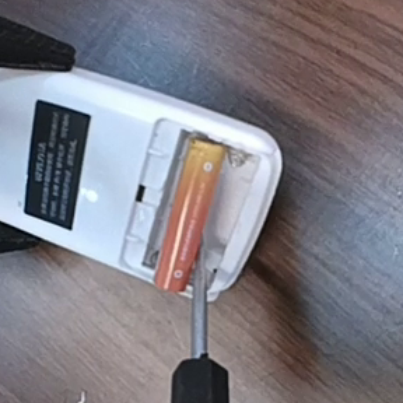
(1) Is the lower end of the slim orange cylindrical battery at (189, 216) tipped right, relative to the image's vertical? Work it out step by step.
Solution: Ends: lower (168, 290); upper (210, 142)
Result: no
